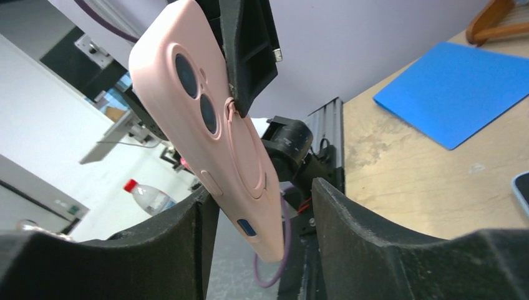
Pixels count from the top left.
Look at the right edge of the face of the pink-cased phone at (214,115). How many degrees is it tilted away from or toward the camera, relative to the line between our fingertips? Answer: 72 degrees away
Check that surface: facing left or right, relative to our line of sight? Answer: Right
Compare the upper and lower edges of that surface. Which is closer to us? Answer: Lower
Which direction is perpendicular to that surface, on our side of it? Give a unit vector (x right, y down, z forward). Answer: [0.94, -0.23, -0.23]
